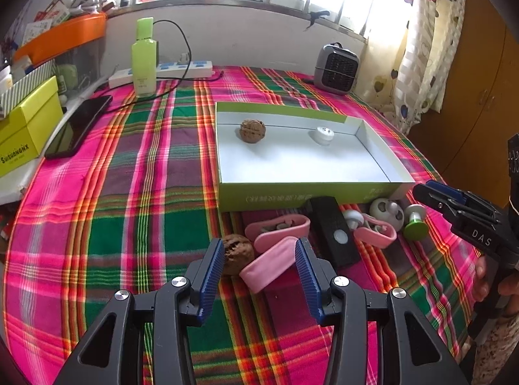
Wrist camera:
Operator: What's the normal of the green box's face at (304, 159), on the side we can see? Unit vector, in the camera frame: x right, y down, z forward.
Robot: (0.17, -0.63, -0.76)
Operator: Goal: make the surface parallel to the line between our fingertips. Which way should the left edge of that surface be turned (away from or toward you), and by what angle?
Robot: turn it 9° away from me
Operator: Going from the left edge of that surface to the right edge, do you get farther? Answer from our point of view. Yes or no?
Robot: yes
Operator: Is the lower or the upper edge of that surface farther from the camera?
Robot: the upper edge
